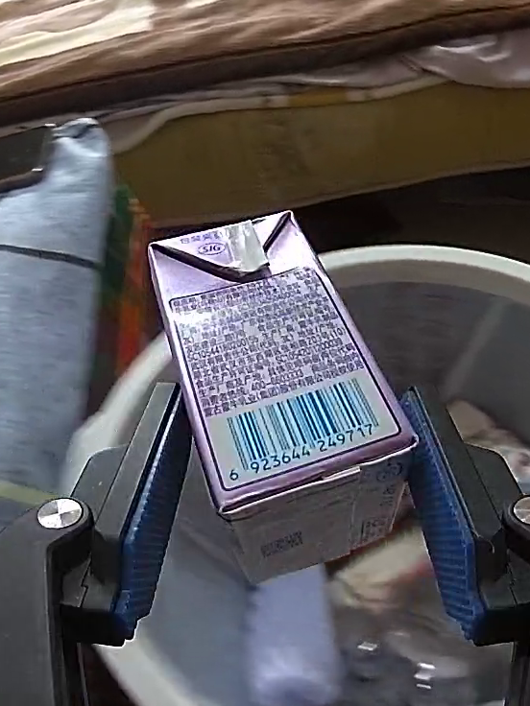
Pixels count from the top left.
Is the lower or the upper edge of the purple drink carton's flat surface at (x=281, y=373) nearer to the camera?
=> Lower.
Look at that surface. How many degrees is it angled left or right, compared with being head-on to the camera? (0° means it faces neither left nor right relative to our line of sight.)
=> 7° left.
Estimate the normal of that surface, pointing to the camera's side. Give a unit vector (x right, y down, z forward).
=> [-0.12, -0.57, -0.82]
